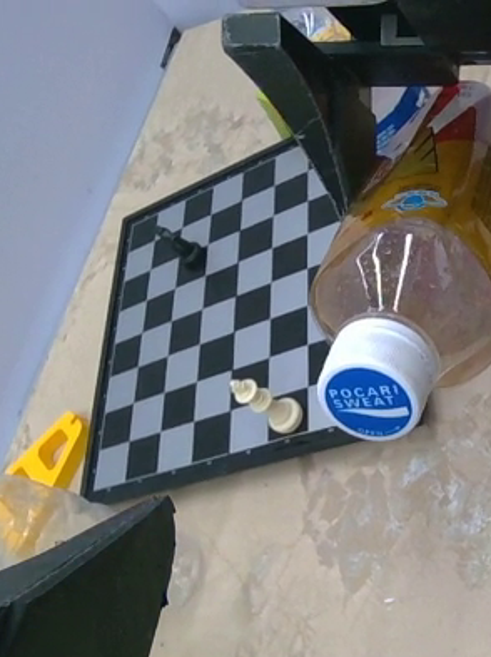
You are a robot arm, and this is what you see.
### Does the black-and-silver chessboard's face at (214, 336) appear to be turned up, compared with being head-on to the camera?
Yes

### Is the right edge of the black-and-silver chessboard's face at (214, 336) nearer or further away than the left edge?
Nearer

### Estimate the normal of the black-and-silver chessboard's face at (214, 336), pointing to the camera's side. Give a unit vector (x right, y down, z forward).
[-0.61, -0.45, -0.65]

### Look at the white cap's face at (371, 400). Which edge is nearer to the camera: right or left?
The right edge

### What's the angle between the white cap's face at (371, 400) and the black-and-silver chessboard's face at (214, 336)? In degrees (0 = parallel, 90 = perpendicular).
59 degrees

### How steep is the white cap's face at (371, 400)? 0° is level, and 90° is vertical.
59 degrees

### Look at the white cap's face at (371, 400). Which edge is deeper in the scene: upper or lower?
The lower edge

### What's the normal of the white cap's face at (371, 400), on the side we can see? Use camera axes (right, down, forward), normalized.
[-0.42, 0.51, -0.75]

